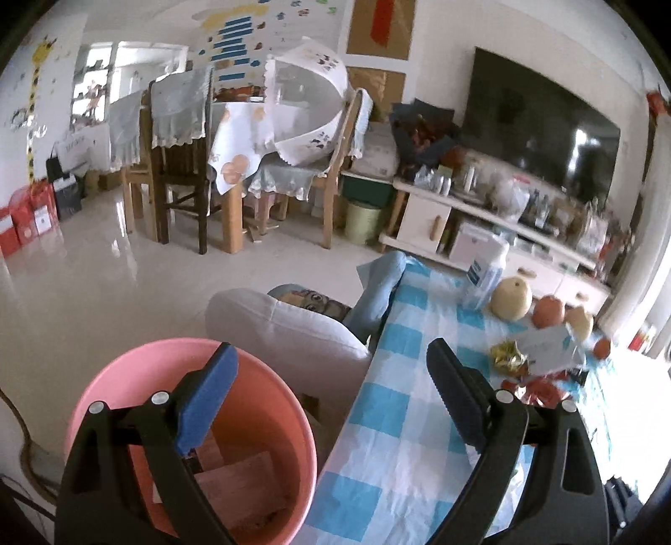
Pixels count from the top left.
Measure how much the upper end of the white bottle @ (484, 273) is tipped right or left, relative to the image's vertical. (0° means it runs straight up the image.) Right by 22°
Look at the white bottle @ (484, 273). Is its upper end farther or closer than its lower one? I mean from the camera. Closer
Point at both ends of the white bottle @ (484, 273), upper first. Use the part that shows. (498, 236) and (468, 310)
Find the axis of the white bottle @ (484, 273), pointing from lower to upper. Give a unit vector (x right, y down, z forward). [0.15, -0.87, -0.46]
